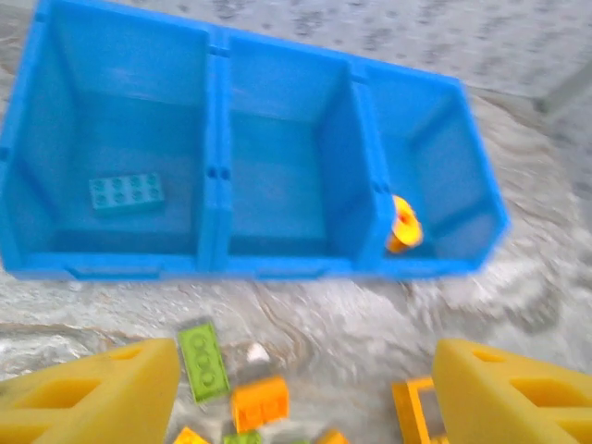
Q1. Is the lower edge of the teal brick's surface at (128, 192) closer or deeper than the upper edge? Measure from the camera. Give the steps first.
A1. Normal (right, down, forward): x=0.32, y=-0.35, z=-0.88
Result: closer

